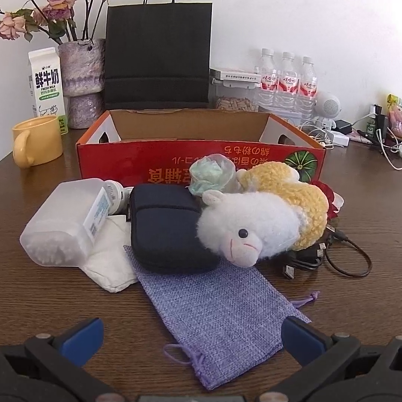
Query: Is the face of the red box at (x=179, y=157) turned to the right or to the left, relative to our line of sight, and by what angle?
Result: 4° to the right
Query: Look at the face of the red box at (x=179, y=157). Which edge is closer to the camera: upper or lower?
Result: the upper edge
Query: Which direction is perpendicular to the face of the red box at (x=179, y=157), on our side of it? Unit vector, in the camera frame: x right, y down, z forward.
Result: x=0.13, y=0.52, z=-0.85
